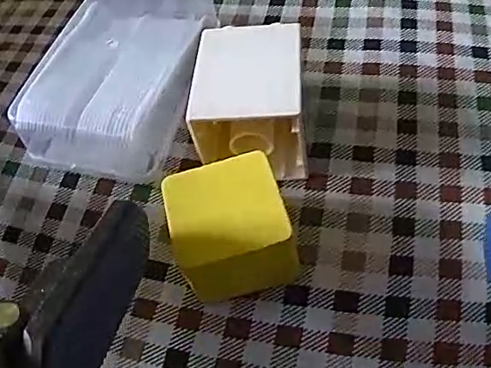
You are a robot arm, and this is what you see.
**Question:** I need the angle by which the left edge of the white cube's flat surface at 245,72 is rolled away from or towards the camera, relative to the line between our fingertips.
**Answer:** Away by 4°

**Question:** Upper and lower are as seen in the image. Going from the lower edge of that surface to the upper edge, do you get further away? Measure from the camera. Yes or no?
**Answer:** Yes

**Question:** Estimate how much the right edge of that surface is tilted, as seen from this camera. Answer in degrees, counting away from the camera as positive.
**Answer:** -12

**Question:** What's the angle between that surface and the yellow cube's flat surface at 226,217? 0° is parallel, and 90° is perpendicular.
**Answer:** 2°

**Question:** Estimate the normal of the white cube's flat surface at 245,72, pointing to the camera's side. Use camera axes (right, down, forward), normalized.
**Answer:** (-0.16, -0.53, -0.83)

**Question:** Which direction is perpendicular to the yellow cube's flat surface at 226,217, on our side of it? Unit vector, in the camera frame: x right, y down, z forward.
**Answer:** (-0.16, -0.51, -0.85)

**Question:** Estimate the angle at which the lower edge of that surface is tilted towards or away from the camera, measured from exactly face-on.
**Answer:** Towards by 27°

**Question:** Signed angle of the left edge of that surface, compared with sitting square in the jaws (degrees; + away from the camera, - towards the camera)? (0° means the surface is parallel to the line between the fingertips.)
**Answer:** 3

